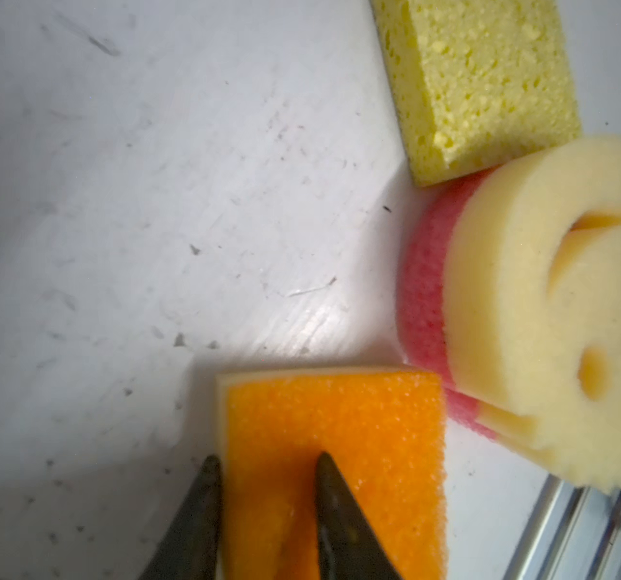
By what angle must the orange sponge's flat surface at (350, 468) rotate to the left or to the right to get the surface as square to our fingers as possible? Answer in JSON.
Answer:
{"turn": "left", "degrees": 17}
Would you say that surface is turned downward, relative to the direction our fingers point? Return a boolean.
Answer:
False
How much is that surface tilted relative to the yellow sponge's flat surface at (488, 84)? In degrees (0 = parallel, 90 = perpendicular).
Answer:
1 degree.
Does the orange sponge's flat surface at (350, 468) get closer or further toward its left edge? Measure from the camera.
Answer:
Closer.
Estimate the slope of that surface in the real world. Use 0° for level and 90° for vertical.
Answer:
3 degrees.
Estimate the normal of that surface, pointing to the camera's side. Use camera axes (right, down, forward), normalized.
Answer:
(0.40, -0.02, -0.92)
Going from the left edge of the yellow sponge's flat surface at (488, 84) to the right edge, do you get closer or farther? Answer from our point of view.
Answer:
Farther.
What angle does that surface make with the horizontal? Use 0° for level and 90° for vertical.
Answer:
2 degrees.
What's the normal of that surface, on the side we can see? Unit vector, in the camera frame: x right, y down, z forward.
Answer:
(0.40, 0.00, -0.91)
